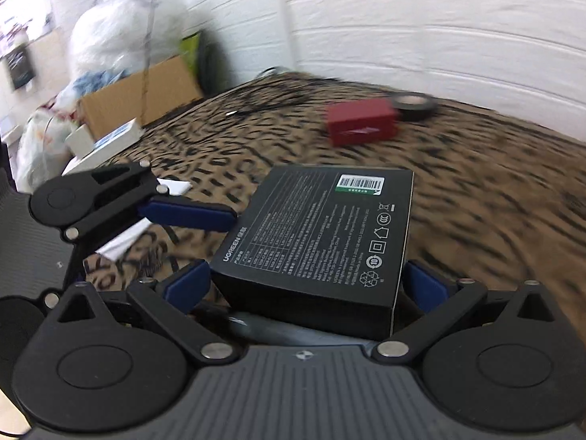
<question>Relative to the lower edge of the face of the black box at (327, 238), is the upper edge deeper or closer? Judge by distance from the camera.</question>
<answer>Deeper.</answer>
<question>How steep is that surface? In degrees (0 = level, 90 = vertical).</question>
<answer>9°.</answer>
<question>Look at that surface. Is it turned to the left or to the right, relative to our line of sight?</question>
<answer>Left.</answer>
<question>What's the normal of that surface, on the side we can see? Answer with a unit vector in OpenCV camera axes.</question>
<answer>x=-0.24, y=-0.62, z=-0.74</answer>
